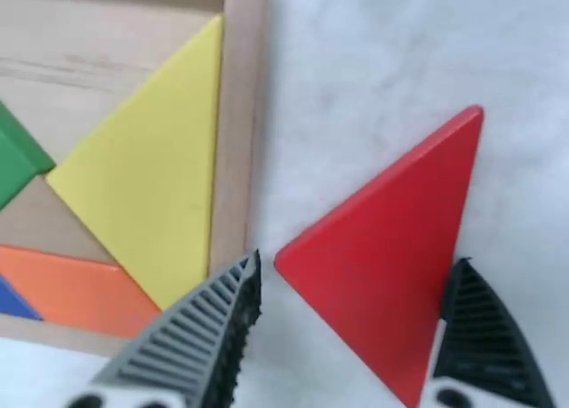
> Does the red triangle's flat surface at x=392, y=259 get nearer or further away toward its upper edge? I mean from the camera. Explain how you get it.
Normal (right, down, forward): [-0.09, 0.31, -0.95]
Result: nearer
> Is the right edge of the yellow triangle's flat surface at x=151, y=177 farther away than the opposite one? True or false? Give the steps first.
Normal (right, down, forward): [-0.11, 0.29, -0.95]
Result: false
